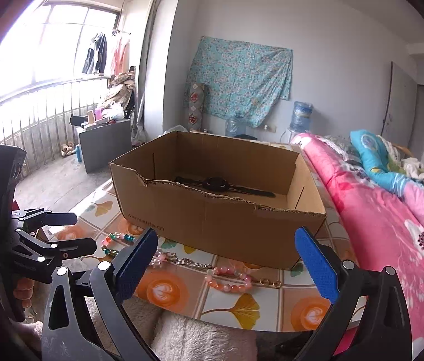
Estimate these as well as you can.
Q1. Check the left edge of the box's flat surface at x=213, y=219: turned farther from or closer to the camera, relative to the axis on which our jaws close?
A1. farther

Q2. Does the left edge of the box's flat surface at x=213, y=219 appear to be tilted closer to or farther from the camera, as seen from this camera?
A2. farther

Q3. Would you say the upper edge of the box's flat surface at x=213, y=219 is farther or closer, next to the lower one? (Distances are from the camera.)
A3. closer

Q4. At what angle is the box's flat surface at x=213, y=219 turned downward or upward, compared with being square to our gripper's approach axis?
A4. down by 14 deg

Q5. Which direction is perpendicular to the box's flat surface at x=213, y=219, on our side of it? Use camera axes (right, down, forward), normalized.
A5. (-0.33, 0.45, -0.83)

